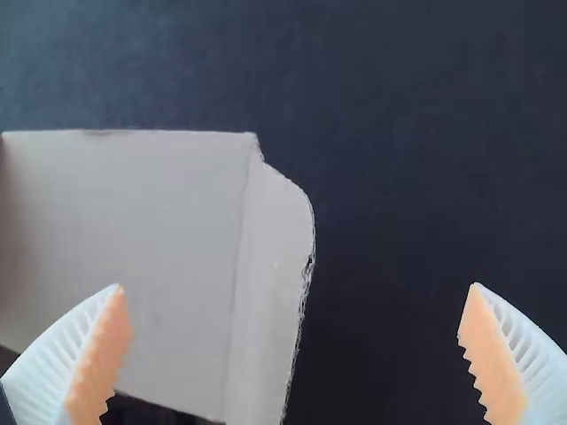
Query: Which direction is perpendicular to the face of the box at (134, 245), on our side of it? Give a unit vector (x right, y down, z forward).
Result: x=-0.22, y=-0.16, z=-0.96
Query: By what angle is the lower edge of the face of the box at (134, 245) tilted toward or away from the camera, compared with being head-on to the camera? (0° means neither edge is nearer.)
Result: 6 deg toward.
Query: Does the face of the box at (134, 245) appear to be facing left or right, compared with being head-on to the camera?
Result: Left.
